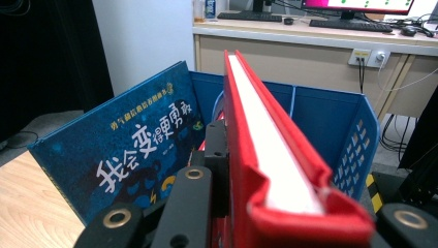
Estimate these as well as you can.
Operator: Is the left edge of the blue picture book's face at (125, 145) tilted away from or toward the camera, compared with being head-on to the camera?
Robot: toward
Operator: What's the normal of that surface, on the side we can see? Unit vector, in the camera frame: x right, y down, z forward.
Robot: [0.89, 0.02, -0.45]
